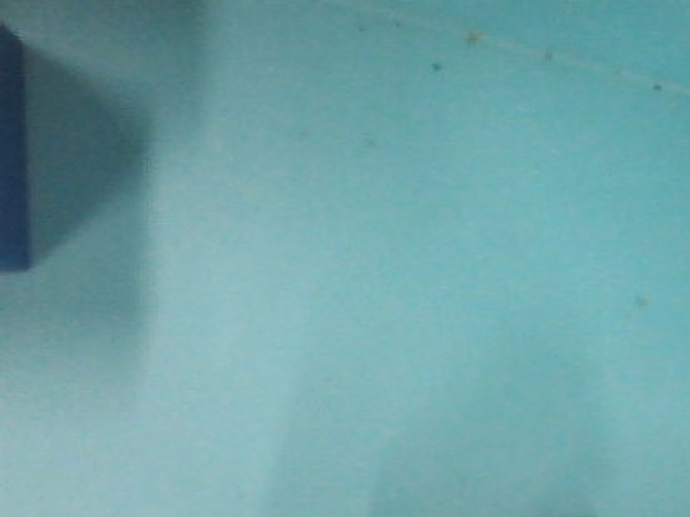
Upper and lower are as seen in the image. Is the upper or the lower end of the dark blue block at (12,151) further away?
upper
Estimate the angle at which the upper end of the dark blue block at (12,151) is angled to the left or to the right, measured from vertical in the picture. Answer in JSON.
{"direction": "left", "degrees": 1}
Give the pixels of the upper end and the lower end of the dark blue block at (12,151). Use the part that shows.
(11,25) and (15,270)
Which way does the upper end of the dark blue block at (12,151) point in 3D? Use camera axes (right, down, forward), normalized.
[0.00, -0.99, 0.13]
